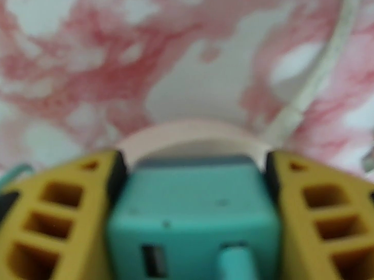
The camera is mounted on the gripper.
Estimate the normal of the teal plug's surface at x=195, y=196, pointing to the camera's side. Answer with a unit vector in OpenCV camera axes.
x=-0.06, y=-0.93, z=-0.35
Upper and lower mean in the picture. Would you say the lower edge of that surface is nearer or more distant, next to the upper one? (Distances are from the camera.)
Nearer
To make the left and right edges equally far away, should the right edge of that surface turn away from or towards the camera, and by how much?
Turn it 6° away from the camera
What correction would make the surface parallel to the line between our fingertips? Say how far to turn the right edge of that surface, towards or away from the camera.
Turn it 2° away from the camera
